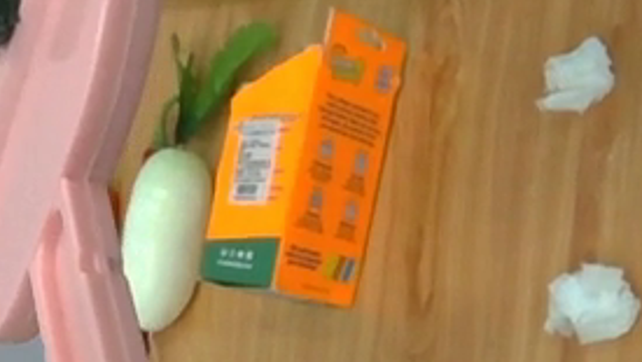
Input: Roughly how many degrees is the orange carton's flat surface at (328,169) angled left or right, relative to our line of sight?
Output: 46 deg right.
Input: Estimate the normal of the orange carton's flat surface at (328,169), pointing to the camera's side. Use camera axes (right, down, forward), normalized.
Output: x=0.71, y=0.03, z=-0.70
